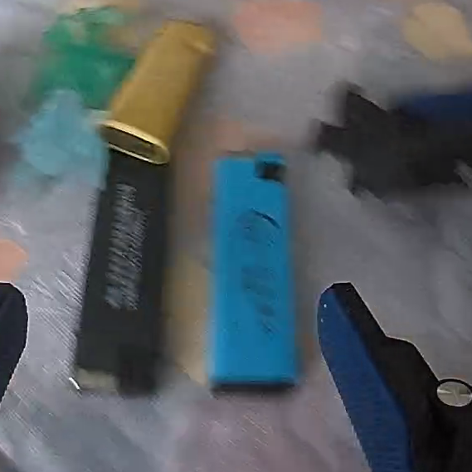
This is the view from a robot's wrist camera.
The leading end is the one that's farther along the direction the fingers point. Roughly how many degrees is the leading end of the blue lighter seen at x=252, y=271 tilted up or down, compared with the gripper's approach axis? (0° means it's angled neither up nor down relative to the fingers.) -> Up by 36 degrees.
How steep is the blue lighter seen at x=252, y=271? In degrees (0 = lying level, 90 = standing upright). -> 0 degrees.
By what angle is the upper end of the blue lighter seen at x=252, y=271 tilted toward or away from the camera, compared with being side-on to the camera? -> Away by 28 degrees.
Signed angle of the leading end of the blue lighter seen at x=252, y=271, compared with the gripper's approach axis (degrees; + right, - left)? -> 5
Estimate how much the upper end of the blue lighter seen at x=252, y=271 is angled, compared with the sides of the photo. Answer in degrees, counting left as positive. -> 0
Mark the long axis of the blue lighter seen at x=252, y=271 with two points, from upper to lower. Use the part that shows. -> x=249, y=153 and x=251, y=388
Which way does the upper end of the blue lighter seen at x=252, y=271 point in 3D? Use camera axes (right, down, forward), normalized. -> x=0.00, y=-0.86, z=0.50
